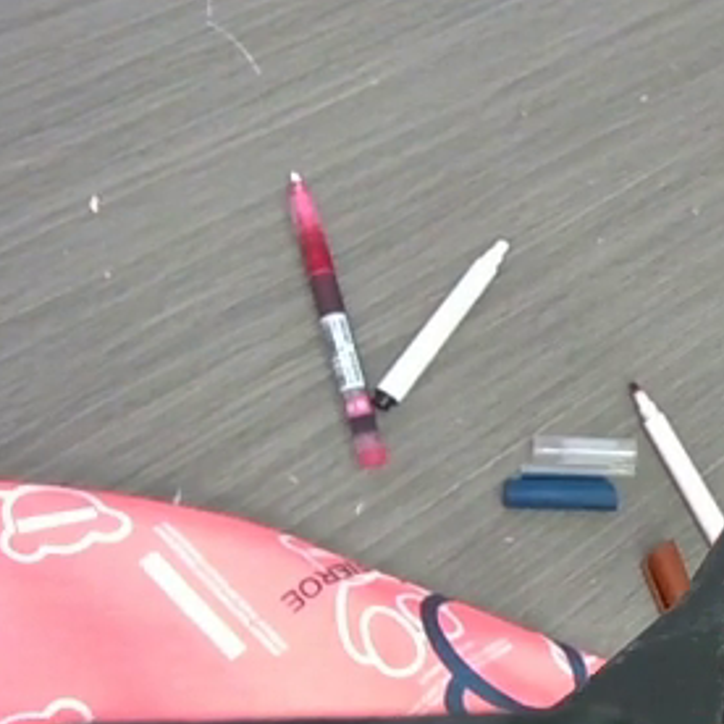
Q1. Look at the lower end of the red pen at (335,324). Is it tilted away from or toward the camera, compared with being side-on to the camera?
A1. Toward the camera

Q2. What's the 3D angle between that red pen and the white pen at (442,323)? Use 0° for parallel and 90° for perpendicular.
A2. 49 degrees

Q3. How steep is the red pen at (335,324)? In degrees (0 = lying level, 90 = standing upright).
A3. 1 degree

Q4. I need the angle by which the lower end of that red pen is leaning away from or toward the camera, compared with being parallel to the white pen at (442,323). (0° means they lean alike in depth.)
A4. Toward the camera by 8 degrees

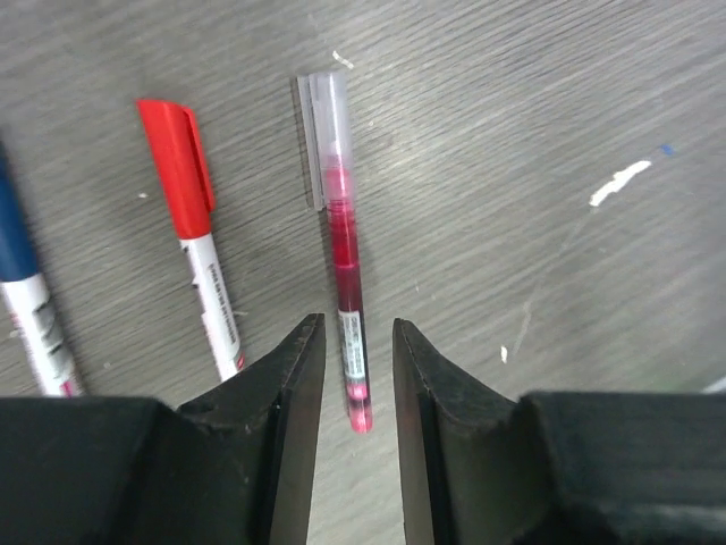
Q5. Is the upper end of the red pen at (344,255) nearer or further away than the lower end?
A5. Nearer

